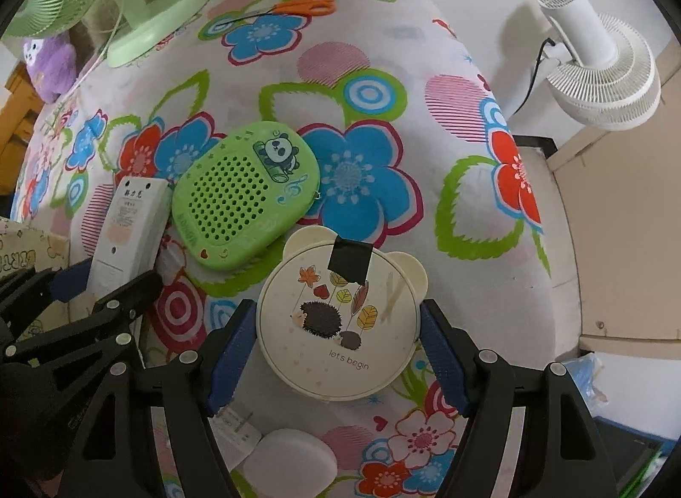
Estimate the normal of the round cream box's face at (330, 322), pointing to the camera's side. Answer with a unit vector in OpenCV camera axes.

[-0.01, -0.23, -0.97]

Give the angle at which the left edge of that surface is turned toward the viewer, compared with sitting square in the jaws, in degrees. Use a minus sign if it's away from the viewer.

-1

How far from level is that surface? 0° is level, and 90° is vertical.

5°

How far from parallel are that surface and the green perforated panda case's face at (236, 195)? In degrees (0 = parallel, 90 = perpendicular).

6°

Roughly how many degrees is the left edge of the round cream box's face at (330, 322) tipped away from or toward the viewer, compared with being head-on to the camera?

3° away

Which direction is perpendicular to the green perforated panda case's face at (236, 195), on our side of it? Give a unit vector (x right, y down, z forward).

[-0.03, -0.13, -0.99]

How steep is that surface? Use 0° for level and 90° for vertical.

1°

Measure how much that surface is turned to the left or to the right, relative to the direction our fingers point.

3° left

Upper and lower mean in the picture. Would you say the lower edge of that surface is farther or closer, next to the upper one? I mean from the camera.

closer

